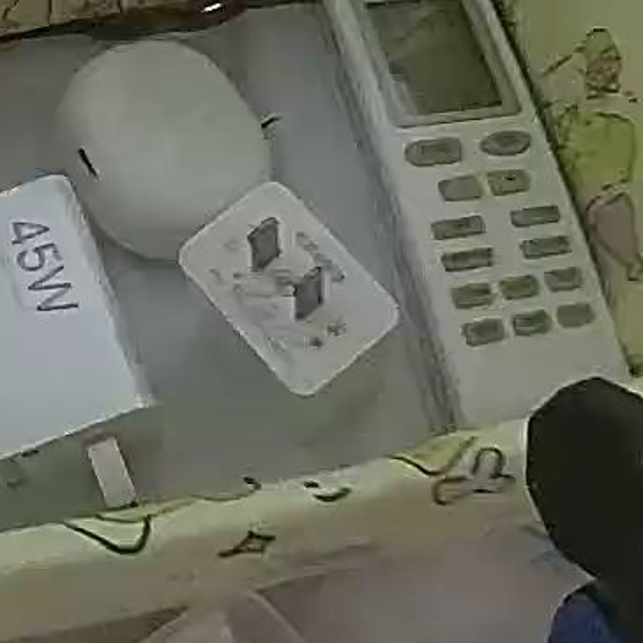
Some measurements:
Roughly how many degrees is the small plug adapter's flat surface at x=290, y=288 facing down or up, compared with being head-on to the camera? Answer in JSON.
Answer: {"direction": "up", "degrees": 20}
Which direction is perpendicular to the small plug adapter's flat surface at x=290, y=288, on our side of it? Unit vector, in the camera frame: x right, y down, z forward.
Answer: x=0.02, y=-0.31, z=-0.95
